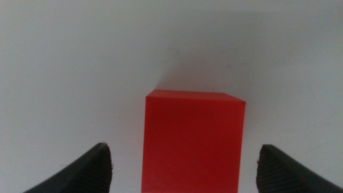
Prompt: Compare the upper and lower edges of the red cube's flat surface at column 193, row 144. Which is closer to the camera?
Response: Upper

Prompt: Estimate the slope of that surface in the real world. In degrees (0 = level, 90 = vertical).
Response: 2 degrees

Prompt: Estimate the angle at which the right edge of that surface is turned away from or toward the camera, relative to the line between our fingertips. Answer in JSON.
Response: {"direction": "away", "degrees": 2}

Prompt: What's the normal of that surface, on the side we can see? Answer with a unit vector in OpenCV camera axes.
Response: [0.03, 0.09, -1.00]

